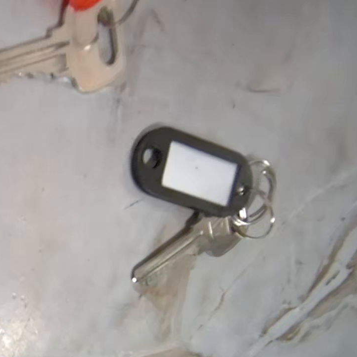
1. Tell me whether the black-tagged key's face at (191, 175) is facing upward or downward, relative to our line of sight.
up
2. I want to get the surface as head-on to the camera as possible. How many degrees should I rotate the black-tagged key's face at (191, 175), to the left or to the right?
turn it 48 degrees left
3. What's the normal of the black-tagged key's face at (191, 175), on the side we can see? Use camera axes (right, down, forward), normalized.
x=0.72, y=-0.15, z=-0.68
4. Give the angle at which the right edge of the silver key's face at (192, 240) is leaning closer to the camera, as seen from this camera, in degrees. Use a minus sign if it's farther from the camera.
-52
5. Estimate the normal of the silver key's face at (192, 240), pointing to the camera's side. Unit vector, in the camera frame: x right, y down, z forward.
x=0.76, y=0.04, z=-0.65
